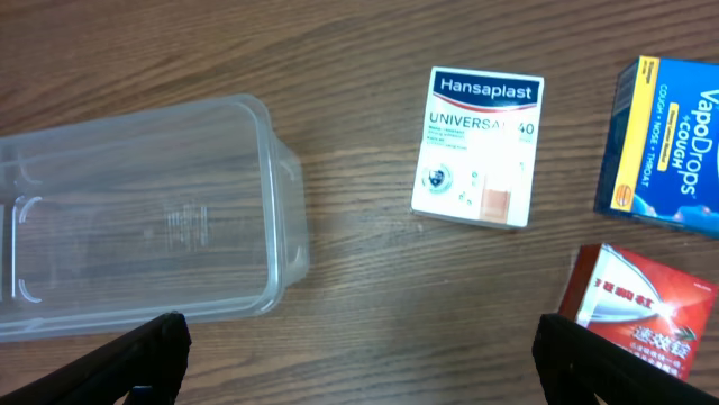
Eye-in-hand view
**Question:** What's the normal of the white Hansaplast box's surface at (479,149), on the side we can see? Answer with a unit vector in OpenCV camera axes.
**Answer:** (-0.13, -0.12, -0.98)

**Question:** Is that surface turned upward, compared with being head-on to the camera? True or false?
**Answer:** True

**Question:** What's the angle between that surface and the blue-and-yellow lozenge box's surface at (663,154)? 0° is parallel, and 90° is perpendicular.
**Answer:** 4°

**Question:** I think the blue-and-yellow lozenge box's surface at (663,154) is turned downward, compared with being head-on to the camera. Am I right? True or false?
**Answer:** False

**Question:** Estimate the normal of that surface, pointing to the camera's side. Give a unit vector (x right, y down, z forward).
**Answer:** (-0.19, -0.12, -0.97)

